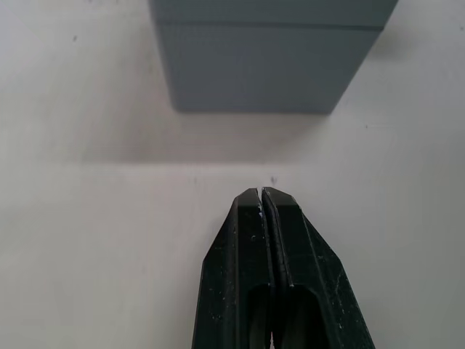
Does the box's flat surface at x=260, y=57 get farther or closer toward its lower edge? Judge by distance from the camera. farther
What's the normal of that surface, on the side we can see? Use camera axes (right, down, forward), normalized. [0.03, 0.91, -0.42]
